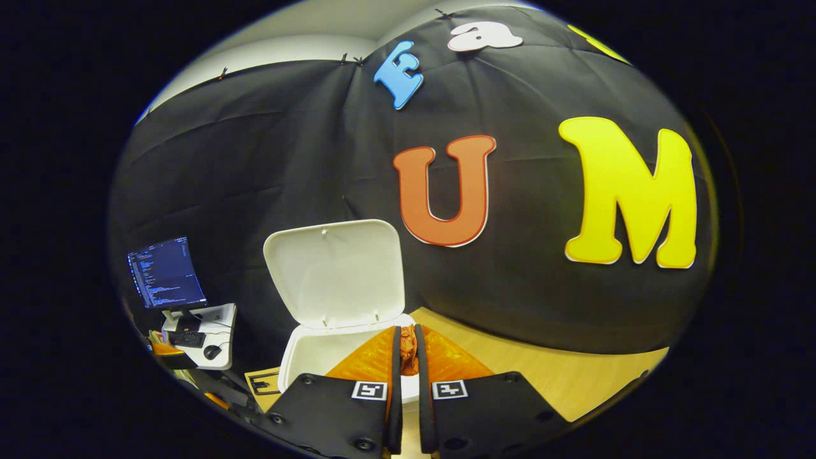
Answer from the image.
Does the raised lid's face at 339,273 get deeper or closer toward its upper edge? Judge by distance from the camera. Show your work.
Normal (right, down, forward): (0.33, 0.27, -0.90)
Result: closer
